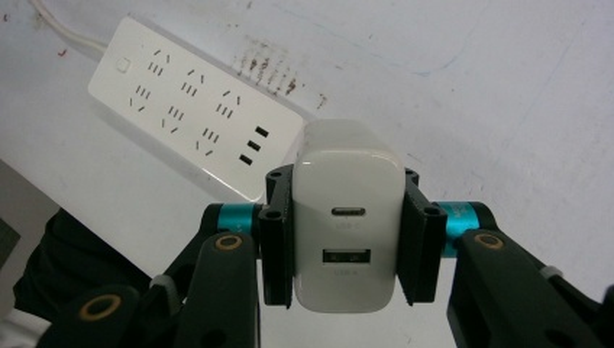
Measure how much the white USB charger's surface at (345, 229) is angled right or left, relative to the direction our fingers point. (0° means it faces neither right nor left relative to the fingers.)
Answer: 0°.
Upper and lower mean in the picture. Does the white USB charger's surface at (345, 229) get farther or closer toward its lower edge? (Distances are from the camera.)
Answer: Farther.
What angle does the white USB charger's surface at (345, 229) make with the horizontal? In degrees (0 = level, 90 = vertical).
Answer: 22°.
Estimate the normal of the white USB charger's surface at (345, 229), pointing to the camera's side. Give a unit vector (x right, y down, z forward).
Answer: x=0.00, y=0.30, z=-0.95
